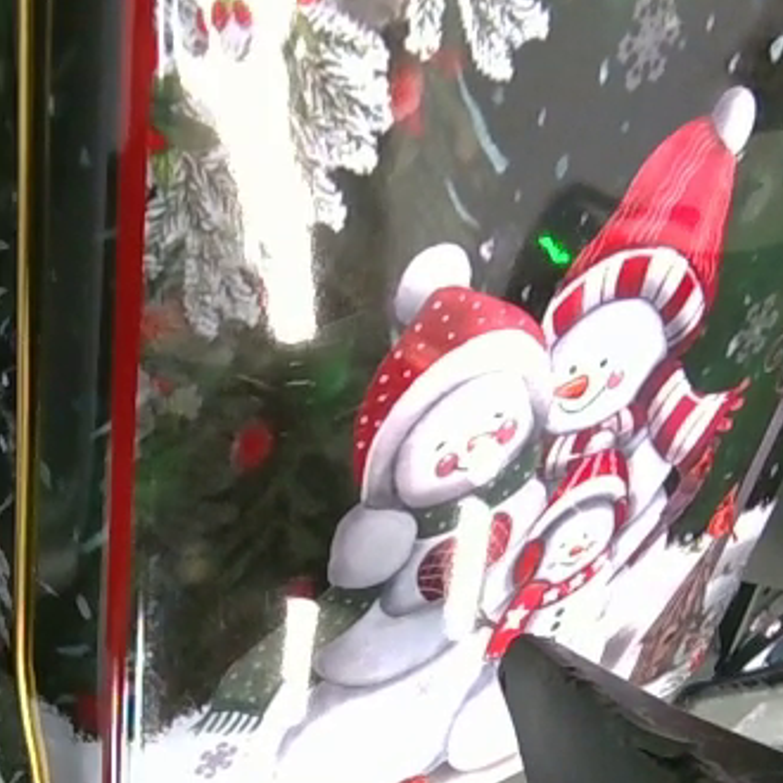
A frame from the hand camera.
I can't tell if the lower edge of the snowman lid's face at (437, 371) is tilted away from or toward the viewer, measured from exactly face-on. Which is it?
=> Away from the viewer.
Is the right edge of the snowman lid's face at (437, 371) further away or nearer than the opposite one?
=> Further away.
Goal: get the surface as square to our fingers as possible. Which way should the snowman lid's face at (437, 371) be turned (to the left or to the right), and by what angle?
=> Turn it to the left by 34°.
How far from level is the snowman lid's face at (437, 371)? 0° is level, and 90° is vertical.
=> 1°.
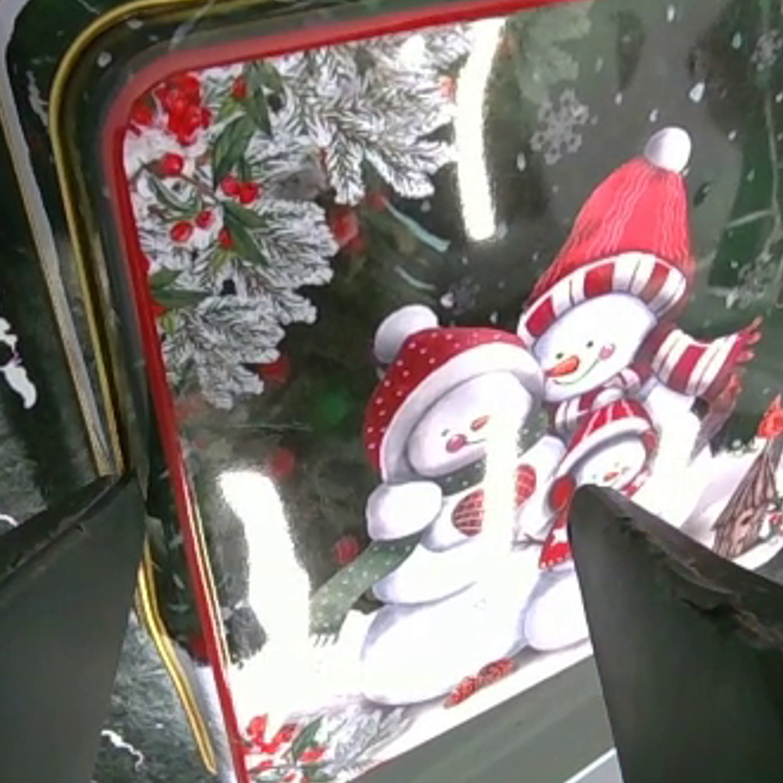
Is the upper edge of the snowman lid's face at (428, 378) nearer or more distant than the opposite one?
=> Nearer.
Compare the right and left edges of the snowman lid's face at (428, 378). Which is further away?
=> The right edge.
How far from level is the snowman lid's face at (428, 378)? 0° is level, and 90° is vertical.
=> 5°.
